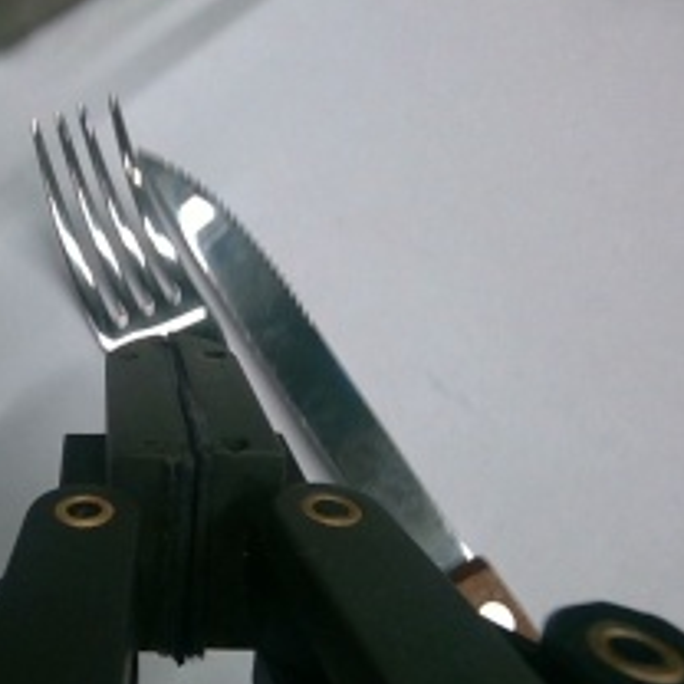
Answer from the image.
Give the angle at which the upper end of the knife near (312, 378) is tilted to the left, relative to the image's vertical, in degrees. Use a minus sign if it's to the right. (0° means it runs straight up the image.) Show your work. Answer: Ends: upper (141, 151); lower (510, 644)
Result: 37
